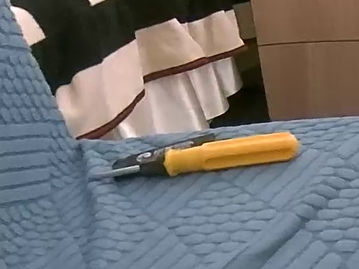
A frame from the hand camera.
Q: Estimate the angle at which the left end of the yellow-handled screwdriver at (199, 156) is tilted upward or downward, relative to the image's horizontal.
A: Down by 8°
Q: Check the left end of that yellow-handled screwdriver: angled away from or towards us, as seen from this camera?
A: Away
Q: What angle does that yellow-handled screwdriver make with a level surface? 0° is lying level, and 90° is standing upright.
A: 1°
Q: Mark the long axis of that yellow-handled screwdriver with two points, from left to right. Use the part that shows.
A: (101, 172) and (299, 146)
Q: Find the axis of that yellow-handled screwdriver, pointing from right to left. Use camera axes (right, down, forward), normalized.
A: [-0.91, 0.12, 0.40]
